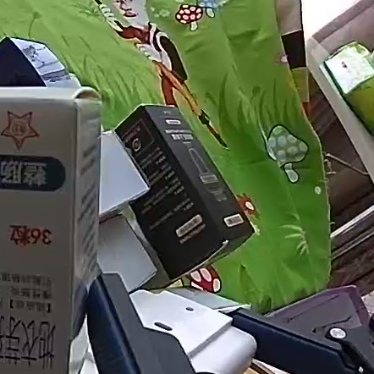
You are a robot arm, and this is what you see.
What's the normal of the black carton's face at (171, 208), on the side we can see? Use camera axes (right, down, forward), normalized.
(-0.46, 0.07, -0.89)
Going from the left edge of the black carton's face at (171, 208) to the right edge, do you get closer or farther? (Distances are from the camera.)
closer
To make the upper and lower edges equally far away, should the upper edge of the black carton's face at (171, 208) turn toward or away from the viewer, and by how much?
turn it away from the viewer by 7°
